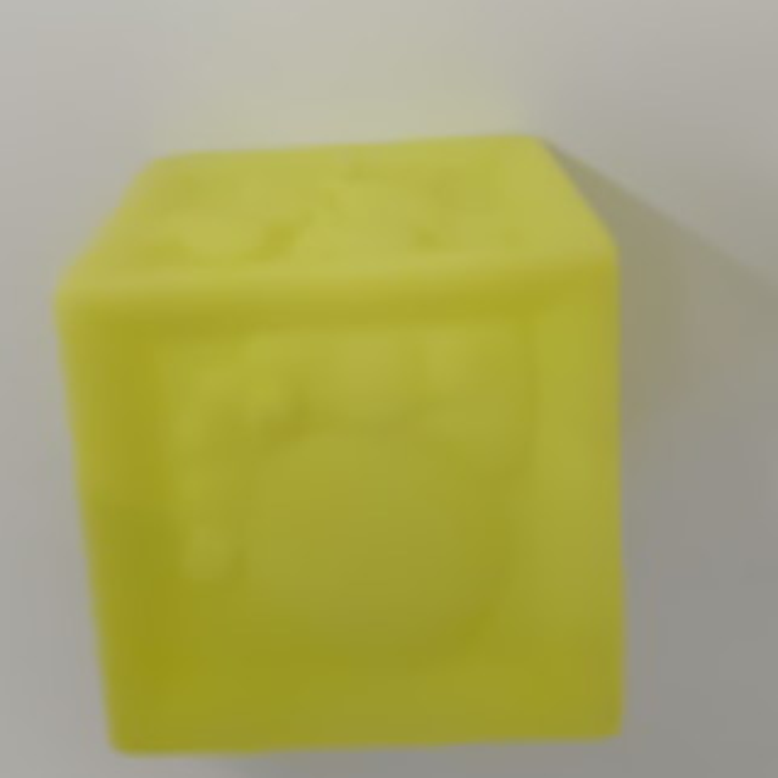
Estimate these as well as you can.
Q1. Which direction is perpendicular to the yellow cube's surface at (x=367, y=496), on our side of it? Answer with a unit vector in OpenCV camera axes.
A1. [0.04, 0.39, -0.92]

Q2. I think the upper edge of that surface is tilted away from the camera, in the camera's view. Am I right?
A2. no

